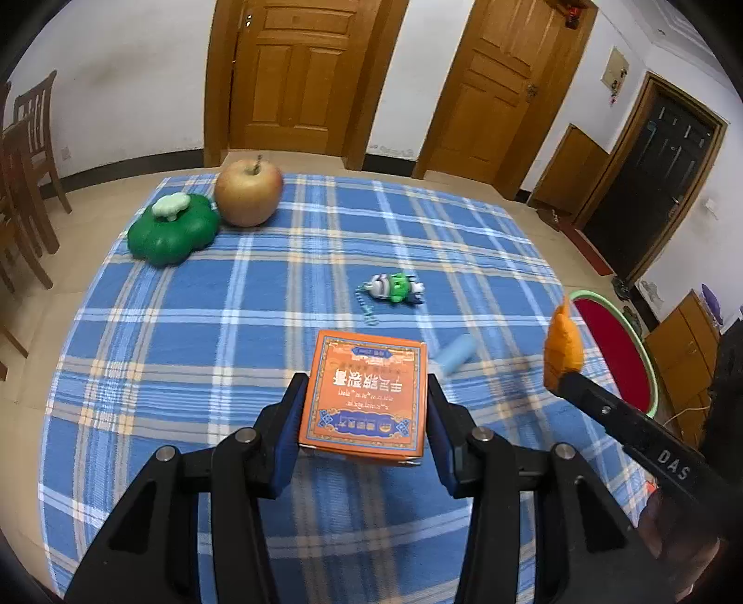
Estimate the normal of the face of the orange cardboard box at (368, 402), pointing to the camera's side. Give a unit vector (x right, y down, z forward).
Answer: (0.07, -0.56, -0.83)
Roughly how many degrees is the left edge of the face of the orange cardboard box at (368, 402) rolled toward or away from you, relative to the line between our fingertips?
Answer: Toward by 2°.
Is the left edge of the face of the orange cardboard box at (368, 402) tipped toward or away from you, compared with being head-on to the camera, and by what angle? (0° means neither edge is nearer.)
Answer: Toward by 3°.
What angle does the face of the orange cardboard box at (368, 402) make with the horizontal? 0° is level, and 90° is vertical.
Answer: 13°.
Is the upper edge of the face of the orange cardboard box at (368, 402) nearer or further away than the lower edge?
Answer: Further away.
